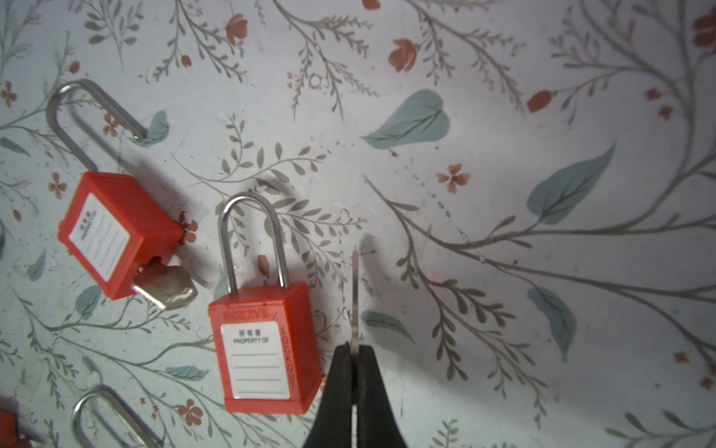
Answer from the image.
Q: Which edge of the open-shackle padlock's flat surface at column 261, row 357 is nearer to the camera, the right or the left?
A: right
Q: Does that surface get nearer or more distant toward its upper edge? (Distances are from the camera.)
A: nearer
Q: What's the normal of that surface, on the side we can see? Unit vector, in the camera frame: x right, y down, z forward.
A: [-0.22, 0.12, -0.97]
